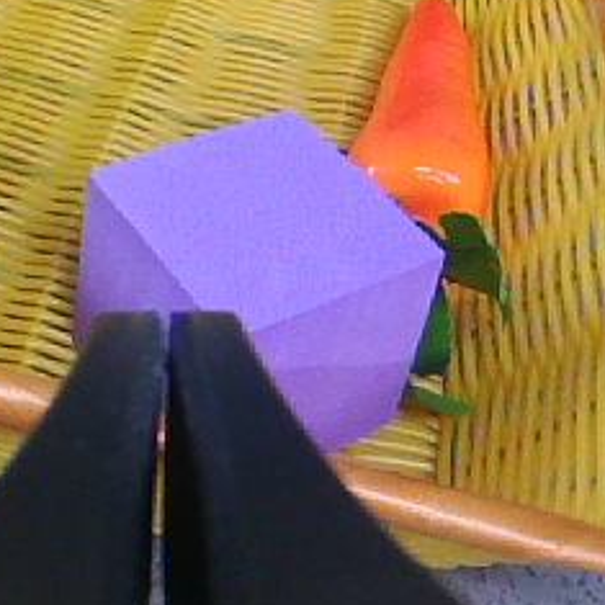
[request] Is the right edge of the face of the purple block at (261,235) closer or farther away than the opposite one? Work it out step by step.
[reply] Normal (right, down, forward): [0.15, -0.69, -0.71]
Result: Farther away
